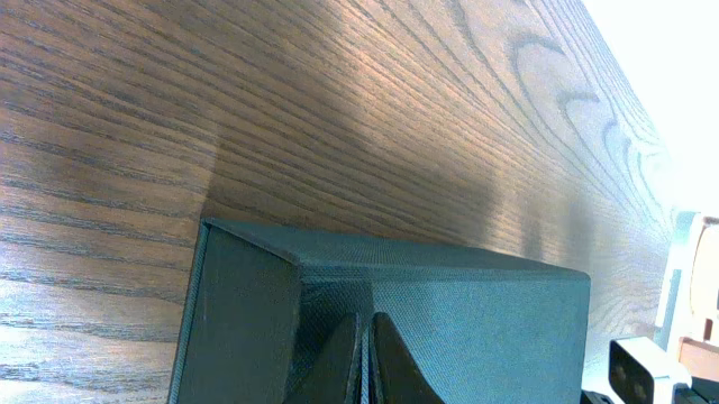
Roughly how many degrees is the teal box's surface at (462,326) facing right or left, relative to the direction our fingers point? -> right by 41°
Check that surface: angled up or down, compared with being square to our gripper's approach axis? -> up
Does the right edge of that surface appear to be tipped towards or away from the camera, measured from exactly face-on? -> away from the camera
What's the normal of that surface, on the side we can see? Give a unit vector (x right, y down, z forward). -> [0.62, 0.06, -0.79]
